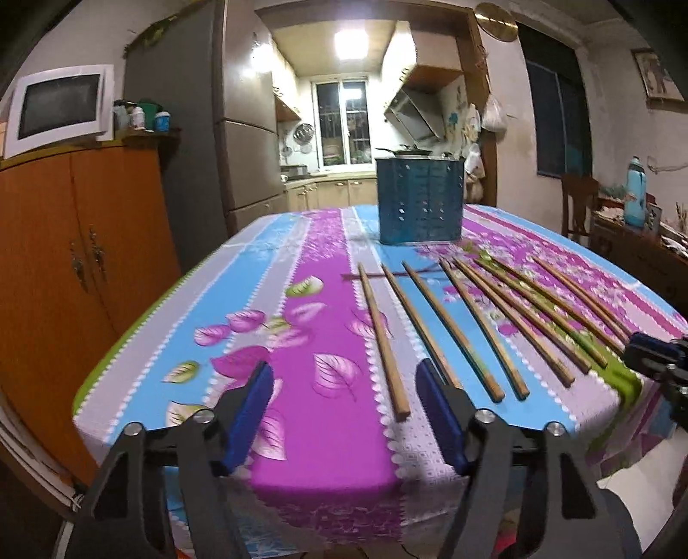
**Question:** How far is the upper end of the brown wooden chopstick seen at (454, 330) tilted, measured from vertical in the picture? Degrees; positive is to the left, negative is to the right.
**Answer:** 35

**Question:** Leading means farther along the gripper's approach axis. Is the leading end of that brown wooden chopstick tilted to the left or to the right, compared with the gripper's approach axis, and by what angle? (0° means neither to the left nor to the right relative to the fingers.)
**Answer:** 4 degrees left

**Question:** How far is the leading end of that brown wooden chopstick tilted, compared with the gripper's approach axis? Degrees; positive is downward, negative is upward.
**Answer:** -12

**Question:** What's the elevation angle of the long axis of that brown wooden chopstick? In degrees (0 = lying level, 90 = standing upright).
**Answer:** 0 degrees

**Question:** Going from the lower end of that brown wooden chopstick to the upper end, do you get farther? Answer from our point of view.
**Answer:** Yes

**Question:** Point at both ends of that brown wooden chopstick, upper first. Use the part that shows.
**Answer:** (402, 261) and (500, 401)

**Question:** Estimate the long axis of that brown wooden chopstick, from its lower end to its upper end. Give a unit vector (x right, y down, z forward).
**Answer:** (-0.08, -0.41, 0.91)

